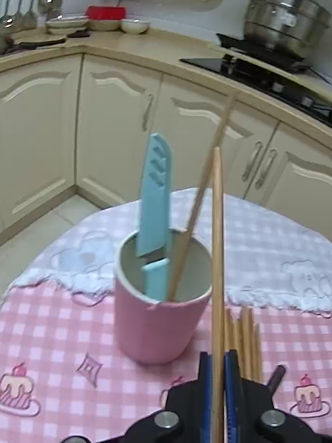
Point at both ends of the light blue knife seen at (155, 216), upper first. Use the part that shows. (159, 133) and (155, 300)
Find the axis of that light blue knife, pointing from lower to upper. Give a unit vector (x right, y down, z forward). x=0.02, y=-0.98, z=-0.18
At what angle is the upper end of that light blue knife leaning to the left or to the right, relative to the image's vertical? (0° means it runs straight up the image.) 2° right
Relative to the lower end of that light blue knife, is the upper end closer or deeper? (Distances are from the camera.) closer
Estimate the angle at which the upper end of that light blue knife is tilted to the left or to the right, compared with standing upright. 11° left
